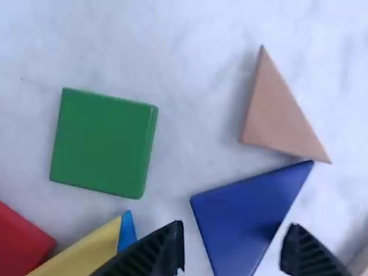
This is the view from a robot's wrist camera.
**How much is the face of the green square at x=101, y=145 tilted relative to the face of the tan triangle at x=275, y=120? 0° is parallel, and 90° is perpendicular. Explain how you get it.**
Normal (right, down, forward): x=-0.09, y=0.00, z=-1.00
Other normal: x=-0.04, y=0.04, z=-1.00
Result: 4°.

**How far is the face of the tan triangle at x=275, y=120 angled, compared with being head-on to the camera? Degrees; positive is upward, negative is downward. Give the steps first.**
Normal (right, down, forward): x=-0.04, y=0.04, z=-1.00
Result: 0

